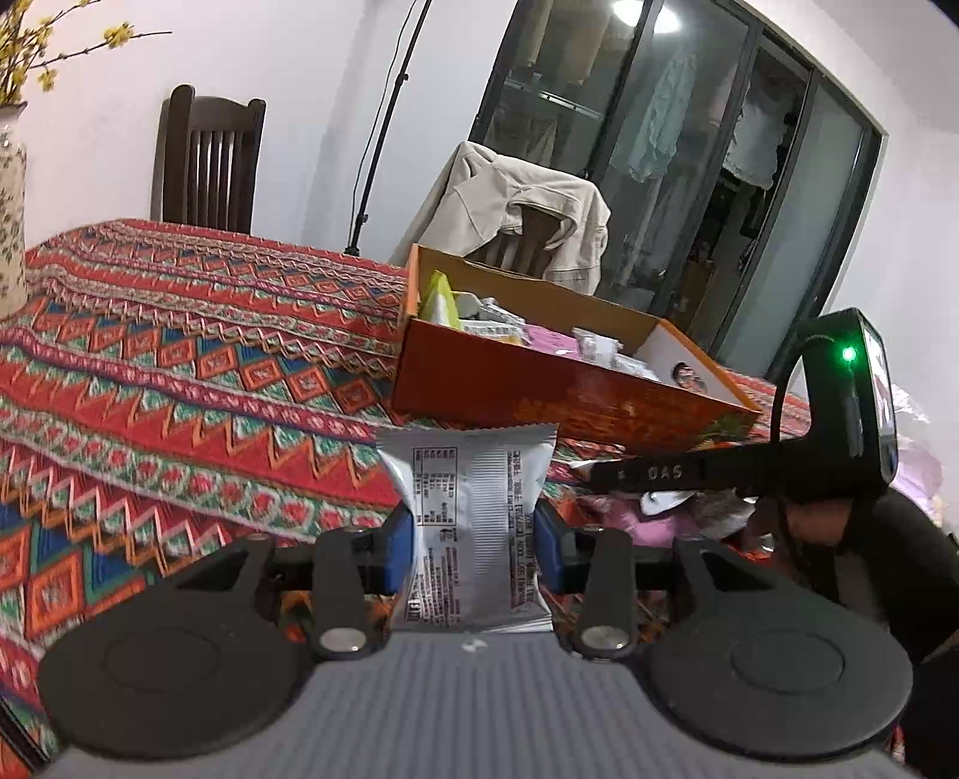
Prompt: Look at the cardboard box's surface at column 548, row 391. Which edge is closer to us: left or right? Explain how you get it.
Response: Normal (right, down, forward): [0.09, 0.56, -0.82]
Result: Left

